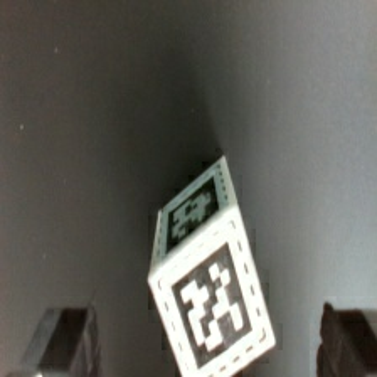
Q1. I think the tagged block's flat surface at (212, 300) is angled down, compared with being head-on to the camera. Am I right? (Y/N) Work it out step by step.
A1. Normal (right, down, forward): (-0.01, 0.28, -0.96)
Result: Y

